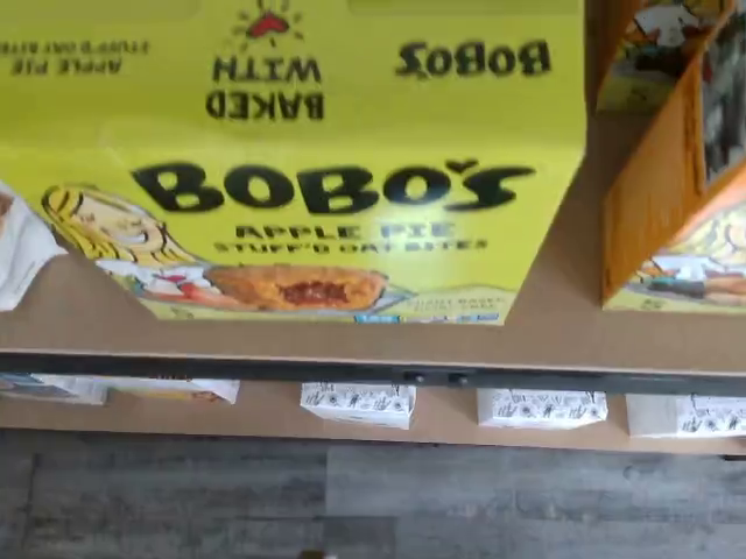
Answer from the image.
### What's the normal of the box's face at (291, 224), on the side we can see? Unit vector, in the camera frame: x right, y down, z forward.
(-0.02, 0.93, -0.36)

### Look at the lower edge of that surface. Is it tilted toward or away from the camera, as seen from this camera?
Away from the camera

